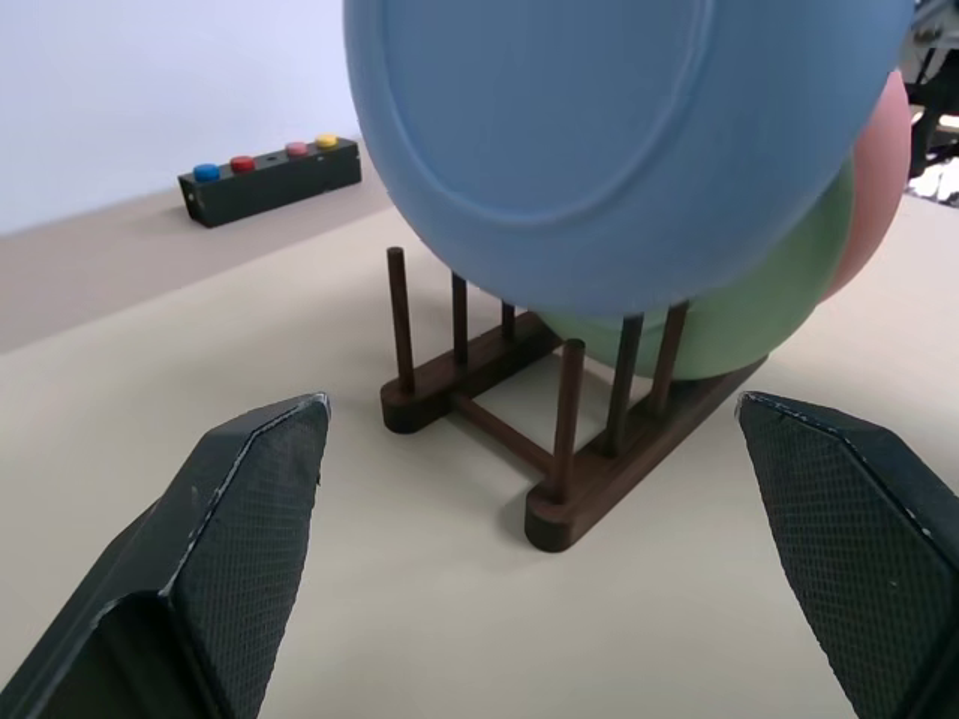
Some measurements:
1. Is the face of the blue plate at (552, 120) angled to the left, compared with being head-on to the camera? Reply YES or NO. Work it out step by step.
Normal (right, down, forward): (-0.68, 0.28, -0.68)
Result: YES
